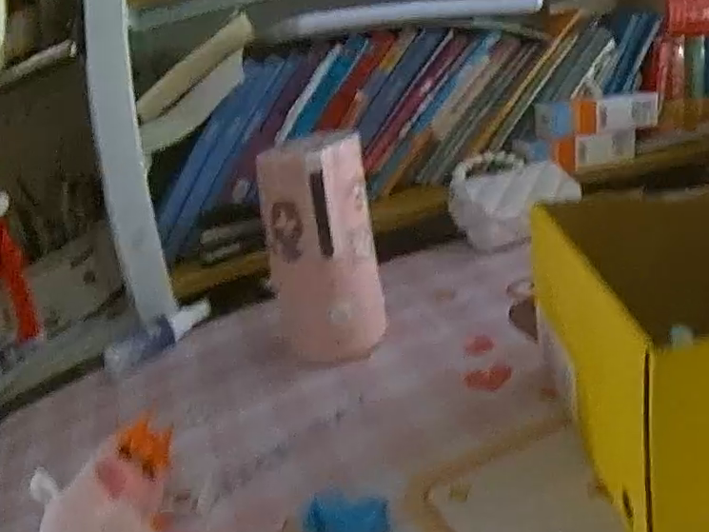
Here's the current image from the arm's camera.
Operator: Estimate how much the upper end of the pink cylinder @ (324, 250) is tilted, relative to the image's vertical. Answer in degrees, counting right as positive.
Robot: -8
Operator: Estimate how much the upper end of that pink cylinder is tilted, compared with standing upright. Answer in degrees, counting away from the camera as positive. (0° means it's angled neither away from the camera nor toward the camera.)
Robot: 1
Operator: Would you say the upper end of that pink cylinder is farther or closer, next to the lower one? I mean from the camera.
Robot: Closer
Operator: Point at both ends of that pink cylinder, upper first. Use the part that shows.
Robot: (310, 135) and (344, 363)
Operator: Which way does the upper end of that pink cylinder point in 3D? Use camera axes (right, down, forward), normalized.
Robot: [-0.17, -0.94, -0.31]
